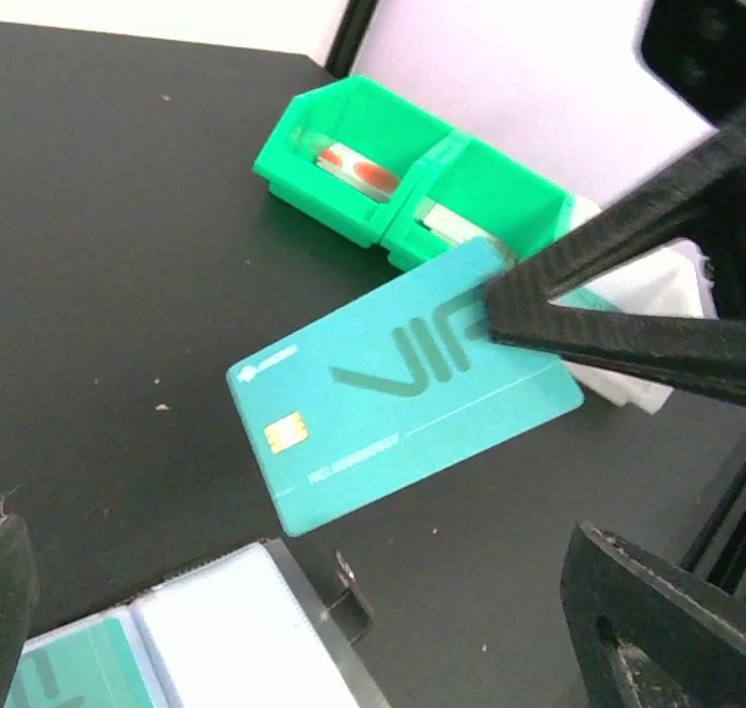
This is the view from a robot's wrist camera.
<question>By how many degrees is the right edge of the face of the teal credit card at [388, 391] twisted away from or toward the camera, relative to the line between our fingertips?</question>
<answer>toward the camera by 19°</answer>
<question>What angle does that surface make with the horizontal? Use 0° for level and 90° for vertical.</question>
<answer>48°</answer>
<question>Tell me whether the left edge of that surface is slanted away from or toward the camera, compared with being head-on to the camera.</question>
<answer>away from the camera</answer>
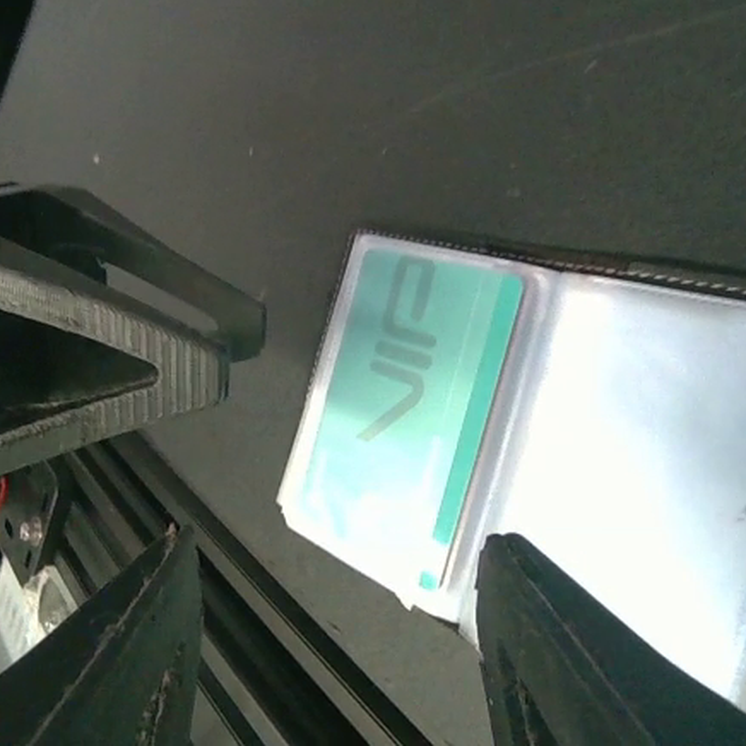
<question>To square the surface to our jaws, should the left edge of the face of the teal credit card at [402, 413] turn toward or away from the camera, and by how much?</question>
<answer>turn it toward the camera by 44°</answer>
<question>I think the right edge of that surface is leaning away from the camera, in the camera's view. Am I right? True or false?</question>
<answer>false</answer>
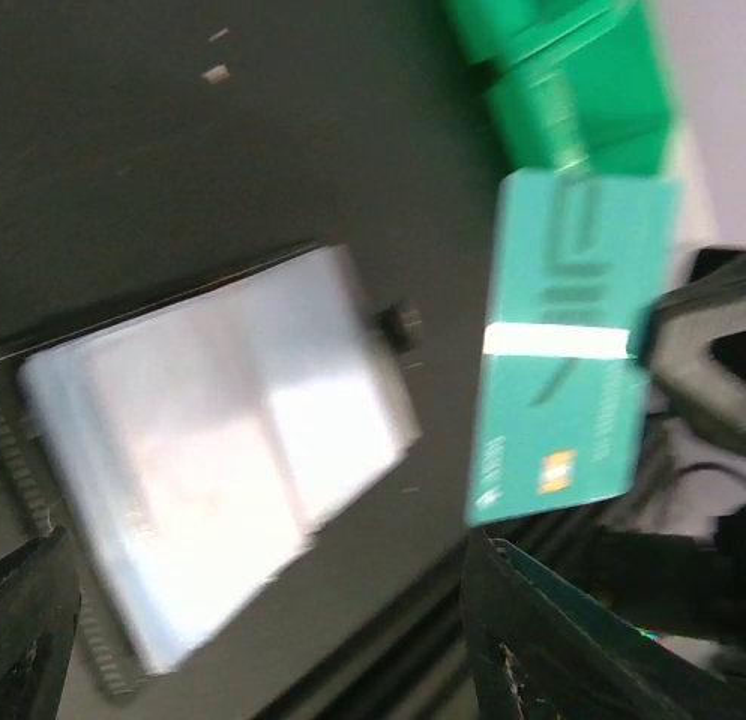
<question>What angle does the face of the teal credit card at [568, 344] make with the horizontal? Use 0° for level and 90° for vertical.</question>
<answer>31°</answer>
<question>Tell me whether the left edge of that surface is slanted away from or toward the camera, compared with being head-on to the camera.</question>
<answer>toward the camera</answer>
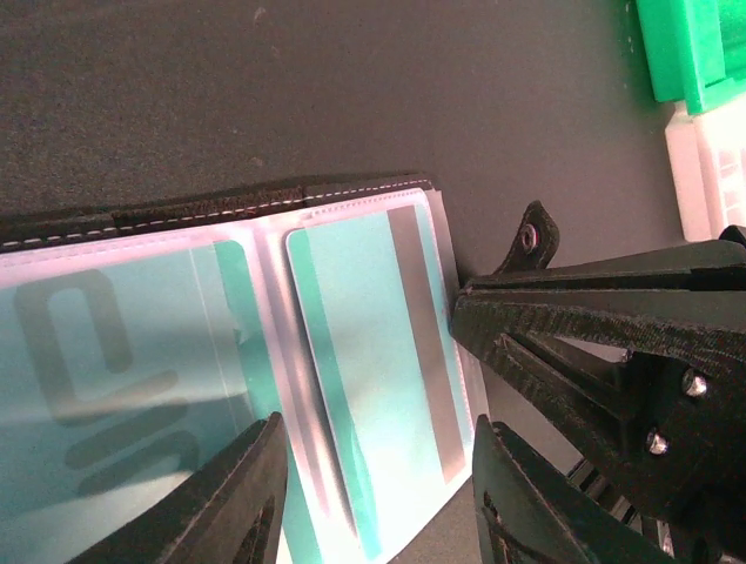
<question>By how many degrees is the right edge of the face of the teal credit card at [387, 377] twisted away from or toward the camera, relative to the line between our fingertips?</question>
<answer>away from the camera by 45°</answer>
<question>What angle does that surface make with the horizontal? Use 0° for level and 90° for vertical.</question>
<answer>1°</answer>
